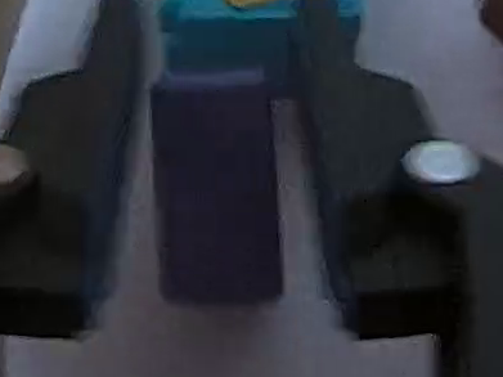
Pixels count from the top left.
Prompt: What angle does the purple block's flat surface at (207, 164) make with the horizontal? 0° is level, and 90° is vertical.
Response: 67°.

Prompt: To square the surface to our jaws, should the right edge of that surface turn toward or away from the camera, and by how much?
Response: Turn it 6° toward the camera.

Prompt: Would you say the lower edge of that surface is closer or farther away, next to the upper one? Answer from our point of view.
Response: Farther away.

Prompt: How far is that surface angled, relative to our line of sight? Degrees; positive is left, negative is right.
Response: -8

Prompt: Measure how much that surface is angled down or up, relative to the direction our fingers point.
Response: 1° up.

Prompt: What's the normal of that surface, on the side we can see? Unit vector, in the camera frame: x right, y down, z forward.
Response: (0.15, 0.66, -0.74)

